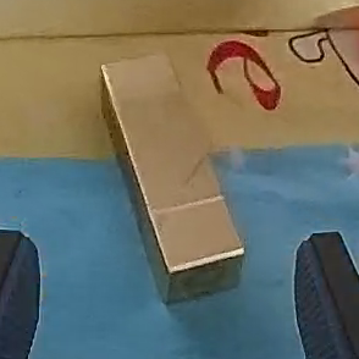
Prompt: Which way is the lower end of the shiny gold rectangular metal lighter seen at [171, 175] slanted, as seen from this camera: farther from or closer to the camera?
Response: closer to the camera

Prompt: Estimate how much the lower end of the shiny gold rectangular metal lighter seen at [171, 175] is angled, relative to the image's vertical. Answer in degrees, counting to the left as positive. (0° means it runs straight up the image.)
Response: -18

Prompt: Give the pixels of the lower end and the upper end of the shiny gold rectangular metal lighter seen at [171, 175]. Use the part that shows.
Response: [210, 293] and [133, 56]

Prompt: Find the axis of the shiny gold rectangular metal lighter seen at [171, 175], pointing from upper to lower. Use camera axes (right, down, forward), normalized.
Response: x=0.27, y=0.82, z=-0.50

